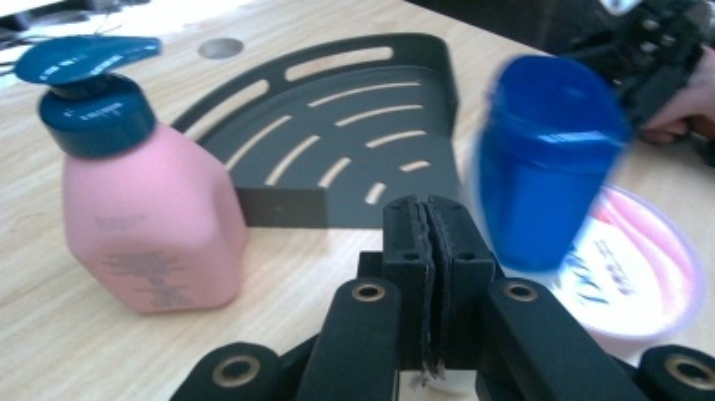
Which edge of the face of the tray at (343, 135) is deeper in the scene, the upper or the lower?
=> The upper edge
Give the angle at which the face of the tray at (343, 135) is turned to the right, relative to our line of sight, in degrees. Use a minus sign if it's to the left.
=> -3
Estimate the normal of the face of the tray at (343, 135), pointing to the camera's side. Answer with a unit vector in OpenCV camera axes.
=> (-0.01, -0.66, -0.75)
